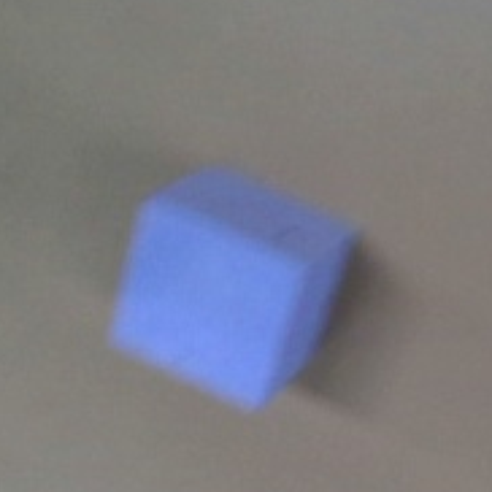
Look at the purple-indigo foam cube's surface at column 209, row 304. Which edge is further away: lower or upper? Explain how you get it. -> Normal (right, down, forward): [-0.36, 0.26, -0.90]
Result: lower
